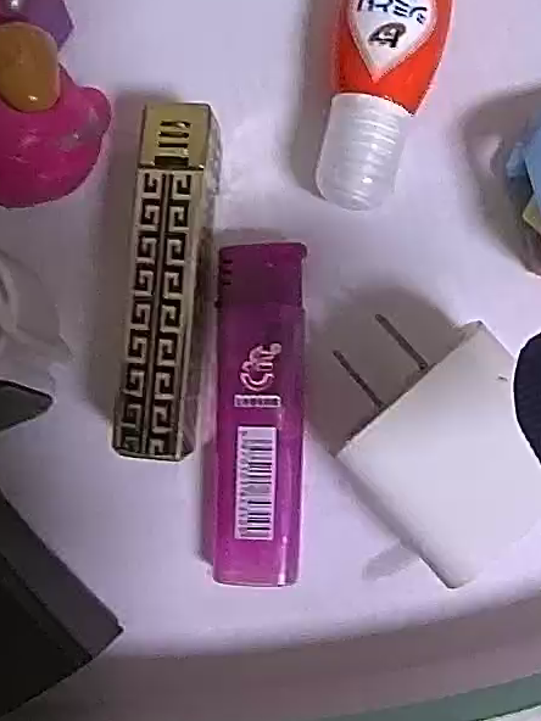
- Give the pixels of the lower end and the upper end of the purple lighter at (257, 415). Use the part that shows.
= (256, 585) and (255, 243)
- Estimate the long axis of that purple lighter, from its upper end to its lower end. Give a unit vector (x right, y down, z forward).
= (0.01, 1.00, 0.01)
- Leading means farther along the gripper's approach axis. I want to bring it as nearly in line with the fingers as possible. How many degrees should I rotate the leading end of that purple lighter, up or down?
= turn it down by 57°
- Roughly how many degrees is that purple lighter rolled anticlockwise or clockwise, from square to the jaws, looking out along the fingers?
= 0°
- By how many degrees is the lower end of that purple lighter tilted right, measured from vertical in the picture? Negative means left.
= 0
